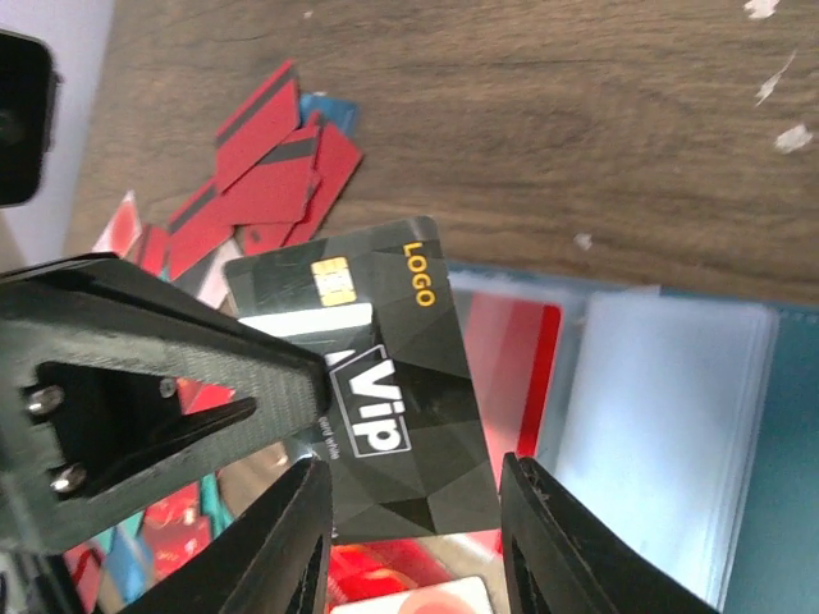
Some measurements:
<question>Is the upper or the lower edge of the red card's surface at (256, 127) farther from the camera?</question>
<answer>upper</answer>
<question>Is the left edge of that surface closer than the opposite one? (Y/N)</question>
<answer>N</answer>
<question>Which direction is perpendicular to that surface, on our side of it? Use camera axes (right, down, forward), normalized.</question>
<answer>x=-0.63, y=-0.16, z=-0.76</answer>
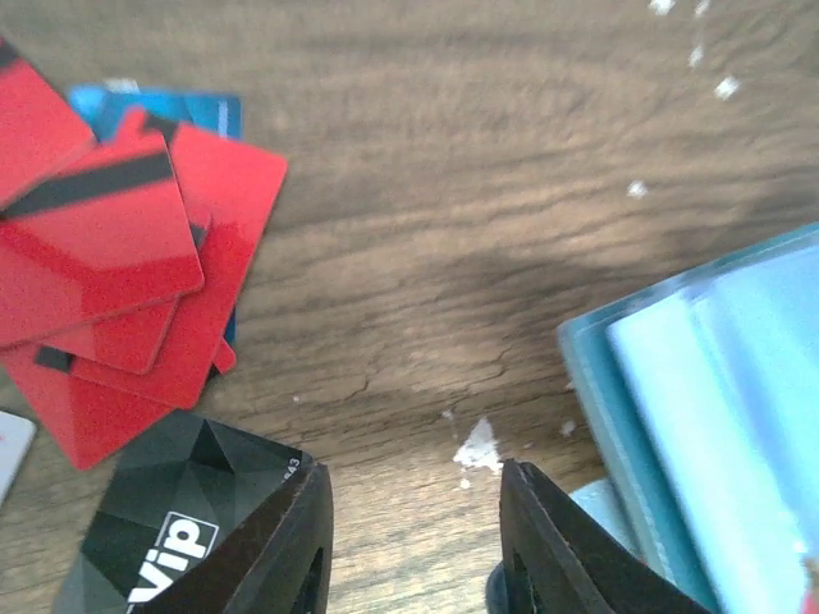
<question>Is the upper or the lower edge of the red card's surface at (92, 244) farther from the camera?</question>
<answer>upper</answer>
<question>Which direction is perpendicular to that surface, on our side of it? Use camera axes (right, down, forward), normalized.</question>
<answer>x=0.12, y=-0.20, z=-0.97</answer>
